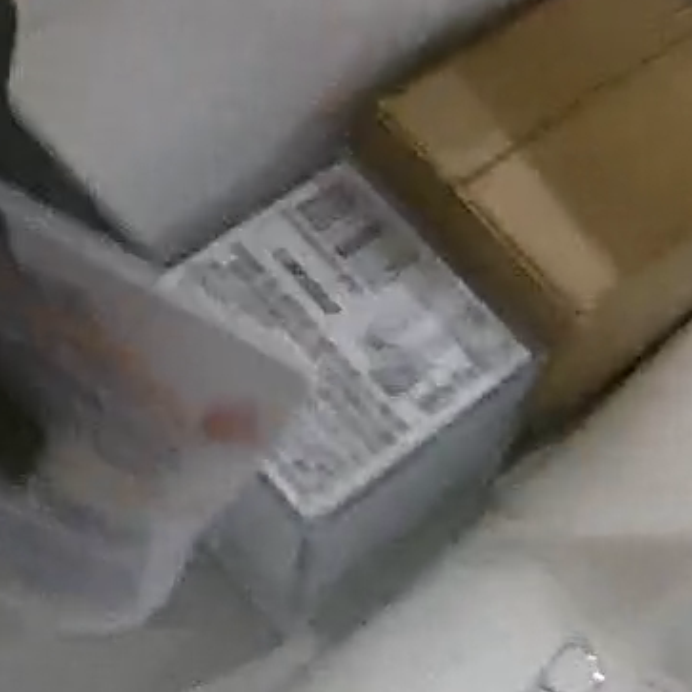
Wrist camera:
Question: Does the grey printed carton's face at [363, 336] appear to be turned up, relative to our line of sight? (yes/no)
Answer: yes

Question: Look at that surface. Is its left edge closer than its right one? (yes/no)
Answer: yes

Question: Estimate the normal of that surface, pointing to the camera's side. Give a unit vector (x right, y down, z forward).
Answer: (0.13, -0.44, -0.89)

